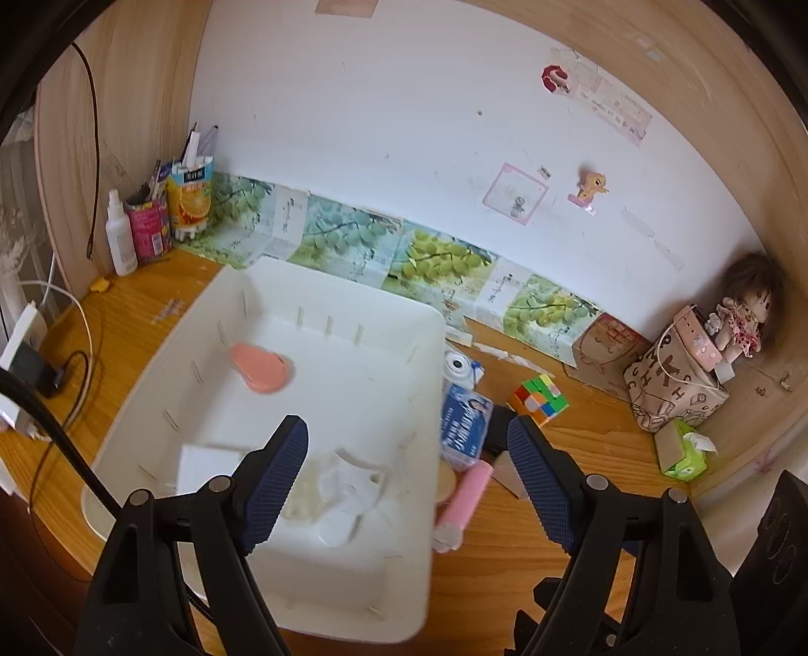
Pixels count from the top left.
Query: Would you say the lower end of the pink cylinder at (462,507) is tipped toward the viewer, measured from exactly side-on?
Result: Yes
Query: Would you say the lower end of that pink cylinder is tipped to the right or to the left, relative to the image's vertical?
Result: To the left
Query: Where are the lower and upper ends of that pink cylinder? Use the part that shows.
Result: (437,553) and (484,461)
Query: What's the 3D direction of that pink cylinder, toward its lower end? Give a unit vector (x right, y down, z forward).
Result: (-0.49, 0.43, -0.76)
